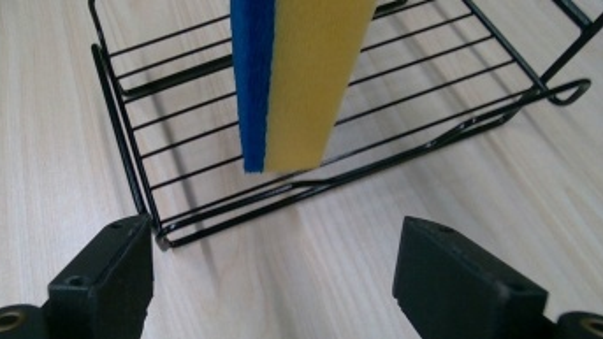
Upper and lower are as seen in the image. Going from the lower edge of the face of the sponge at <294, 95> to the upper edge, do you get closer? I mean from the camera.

yes

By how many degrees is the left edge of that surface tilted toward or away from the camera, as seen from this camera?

9° toward

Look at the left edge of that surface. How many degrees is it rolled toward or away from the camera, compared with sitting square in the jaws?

2° toward

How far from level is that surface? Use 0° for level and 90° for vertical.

89°

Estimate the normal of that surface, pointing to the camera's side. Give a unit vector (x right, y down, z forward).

[0.10, 0.86, -0.49]

